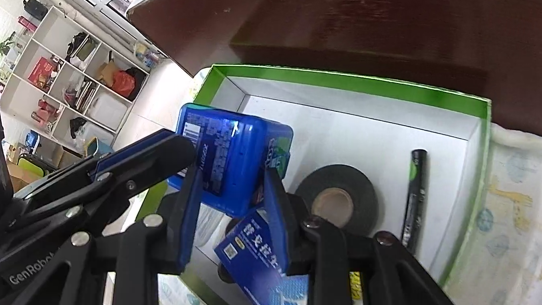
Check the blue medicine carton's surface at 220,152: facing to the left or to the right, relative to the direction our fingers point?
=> Left.
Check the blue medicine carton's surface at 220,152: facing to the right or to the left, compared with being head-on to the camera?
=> Left.
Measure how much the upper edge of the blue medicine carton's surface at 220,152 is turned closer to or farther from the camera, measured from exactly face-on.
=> 1 degree farther.
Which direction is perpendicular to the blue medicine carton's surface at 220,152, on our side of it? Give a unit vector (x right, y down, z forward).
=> (-0.37, 0.00, -0.93)
